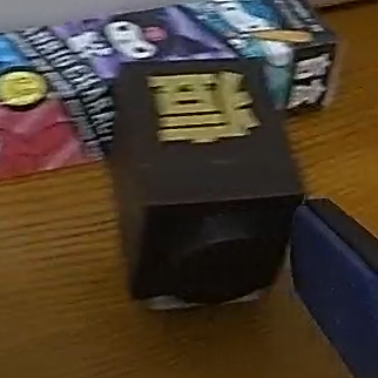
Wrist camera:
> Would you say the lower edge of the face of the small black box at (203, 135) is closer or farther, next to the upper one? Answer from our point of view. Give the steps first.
Normal (right, down, forward): [0.10, -0.65, -0.75]
Result: closer
